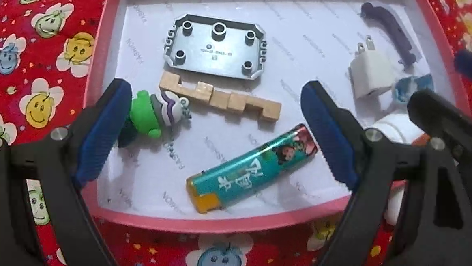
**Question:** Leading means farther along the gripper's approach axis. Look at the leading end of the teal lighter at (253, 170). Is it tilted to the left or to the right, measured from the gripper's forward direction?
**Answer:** Right.

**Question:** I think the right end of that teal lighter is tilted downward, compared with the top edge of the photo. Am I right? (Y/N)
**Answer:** N

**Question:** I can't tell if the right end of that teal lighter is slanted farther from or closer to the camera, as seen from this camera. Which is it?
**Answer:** Farther.

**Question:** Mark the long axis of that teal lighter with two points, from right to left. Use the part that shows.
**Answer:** (310, 134) and (191, 200)

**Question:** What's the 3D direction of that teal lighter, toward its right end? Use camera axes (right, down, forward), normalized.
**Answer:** x=0.87, y=-0.46, z=0.17

